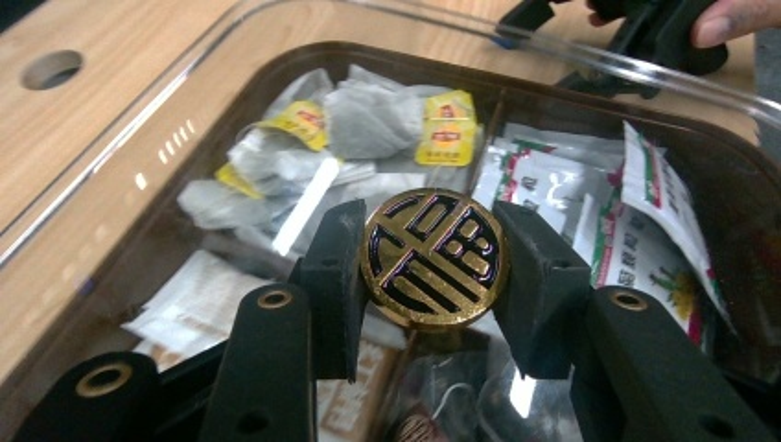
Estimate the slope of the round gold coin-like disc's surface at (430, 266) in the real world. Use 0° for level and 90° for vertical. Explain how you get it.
Normal (right, down, forward): x=-0.05, y=-0.55, z=-0.84
Up: x=-0.07, y=-0.50, z=-0.86
Result: 3 deg
